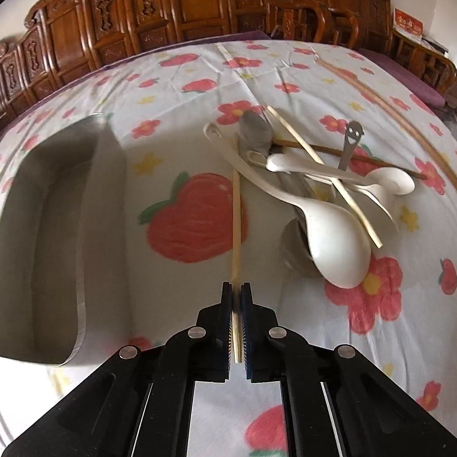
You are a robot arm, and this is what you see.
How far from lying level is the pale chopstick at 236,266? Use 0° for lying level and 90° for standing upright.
6 degrees

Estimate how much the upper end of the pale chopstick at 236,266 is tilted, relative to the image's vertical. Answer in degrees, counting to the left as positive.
0

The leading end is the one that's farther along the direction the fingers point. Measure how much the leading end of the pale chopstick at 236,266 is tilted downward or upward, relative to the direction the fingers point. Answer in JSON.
{"direction": "up", "degrees": 43}

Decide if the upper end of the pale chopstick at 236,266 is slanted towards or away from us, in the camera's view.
Away

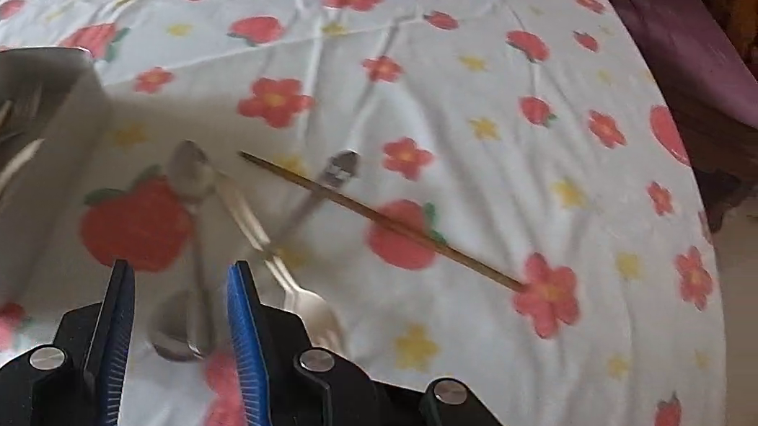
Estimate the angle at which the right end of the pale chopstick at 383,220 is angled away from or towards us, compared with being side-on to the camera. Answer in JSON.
{"direction": "towards", "degrees": 6}

